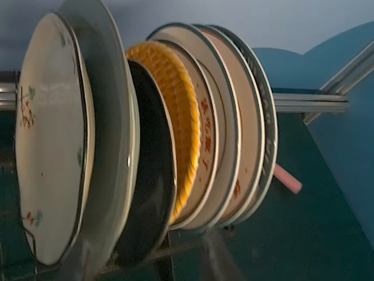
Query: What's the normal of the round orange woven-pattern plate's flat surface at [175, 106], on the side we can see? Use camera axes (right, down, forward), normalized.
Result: x=-0.65, y=-0.03, z=-0.76
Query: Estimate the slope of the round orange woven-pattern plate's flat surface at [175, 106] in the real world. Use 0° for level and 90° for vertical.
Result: 73°
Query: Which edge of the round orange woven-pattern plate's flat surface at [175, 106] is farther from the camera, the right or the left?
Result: Left
